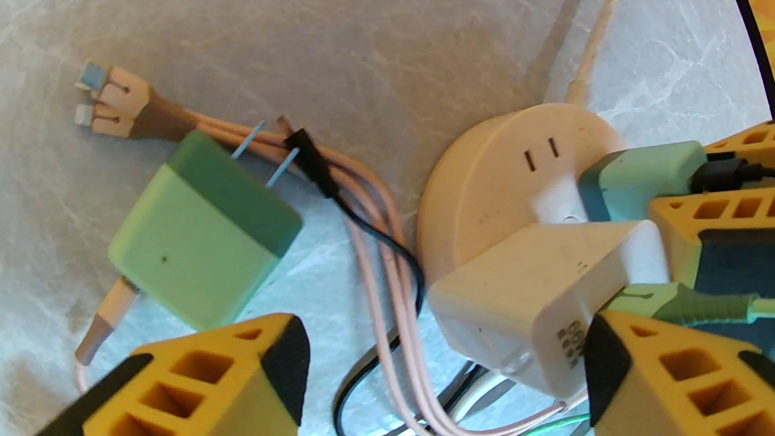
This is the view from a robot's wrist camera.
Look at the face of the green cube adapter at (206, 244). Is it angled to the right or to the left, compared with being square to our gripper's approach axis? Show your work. Normal (right, down, forward): [0.39, 0.05, -0.92]
Fingers: [0.04, -0.66, 0.75]
Result: Right.
